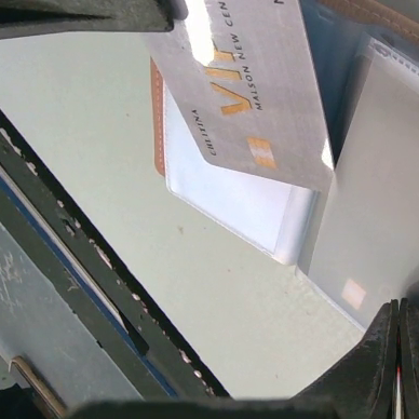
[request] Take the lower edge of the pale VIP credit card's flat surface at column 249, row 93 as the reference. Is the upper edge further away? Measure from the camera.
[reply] No
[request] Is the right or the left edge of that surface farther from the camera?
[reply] Left
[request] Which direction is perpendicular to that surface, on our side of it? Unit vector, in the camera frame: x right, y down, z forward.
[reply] [-0.55, 0.69, -0.47]
